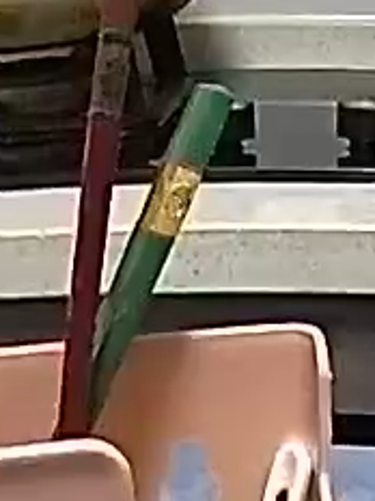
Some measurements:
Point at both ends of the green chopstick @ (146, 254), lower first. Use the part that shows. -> (81, 428) and (216, 83)
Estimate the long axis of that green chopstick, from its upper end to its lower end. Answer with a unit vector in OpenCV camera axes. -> [-0.36, 0.93, 0.01]
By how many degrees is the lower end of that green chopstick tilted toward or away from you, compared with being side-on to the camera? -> away by 1 degree
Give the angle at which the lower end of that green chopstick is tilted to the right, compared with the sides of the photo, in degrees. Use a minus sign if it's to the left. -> -21
